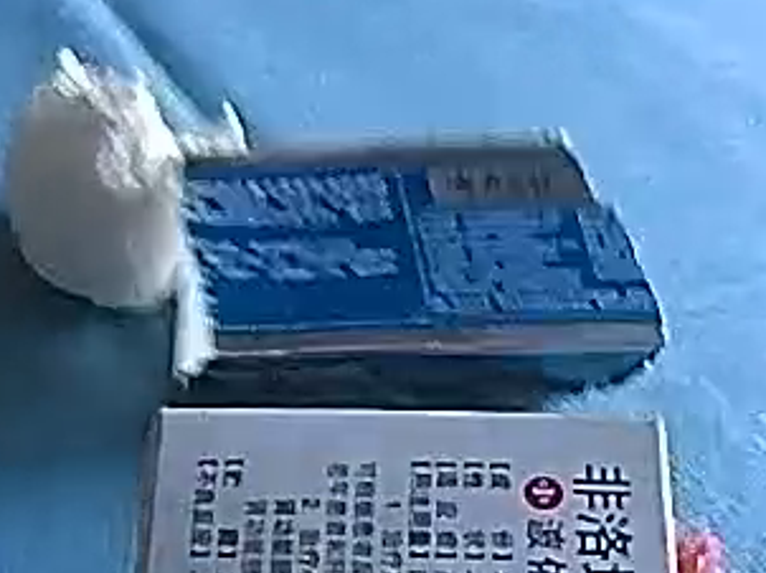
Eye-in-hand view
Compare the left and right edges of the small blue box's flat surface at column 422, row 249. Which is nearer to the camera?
Left
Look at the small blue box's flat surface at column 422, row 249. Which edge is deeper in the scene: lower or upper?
Upper
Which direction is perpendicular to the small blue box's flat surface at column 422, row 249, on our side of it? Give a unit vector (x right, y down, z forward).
x=0.13, y=-0.63, z=-0.77
